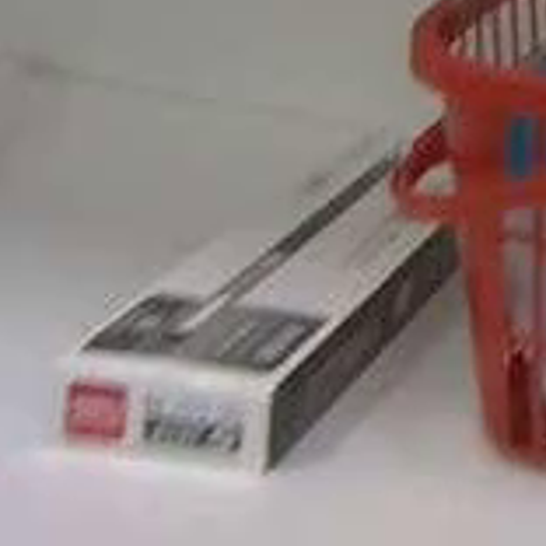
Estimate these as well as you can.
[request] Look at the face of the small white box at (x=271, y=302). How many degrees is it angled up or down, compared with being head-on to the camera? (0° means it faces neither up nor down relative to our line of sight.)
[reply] 60 deg up
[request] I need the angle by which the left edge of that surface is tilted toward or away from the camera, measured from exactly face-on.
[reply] 3 deg away
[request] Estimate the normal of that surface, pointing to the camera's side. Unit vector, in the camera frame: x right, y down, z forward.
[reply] x=-0.02, y=-0.87, z=-0.49
